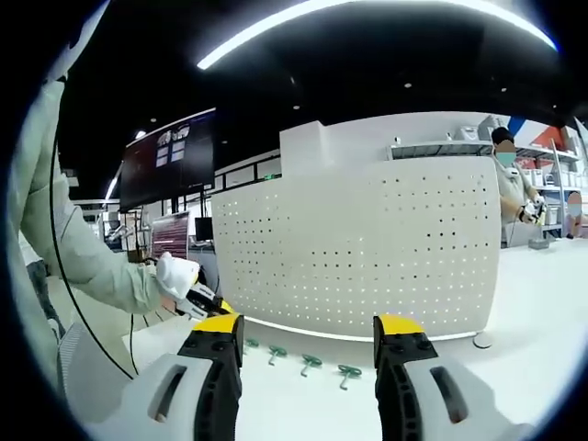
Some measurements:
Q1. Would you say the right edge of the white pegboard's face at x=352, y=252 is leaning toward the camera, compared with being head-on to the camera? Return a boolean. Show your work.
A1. Normal (right, down, forward): (-0.47, 0.05, -0.88)
Result: True

